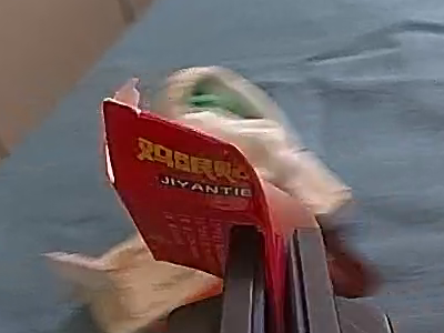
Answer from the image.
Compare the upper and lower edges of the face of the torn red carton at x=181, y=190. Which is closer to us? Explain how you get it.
Normal (right, down, forward): [-0.55, 0.57, -0.61]
Result: upper
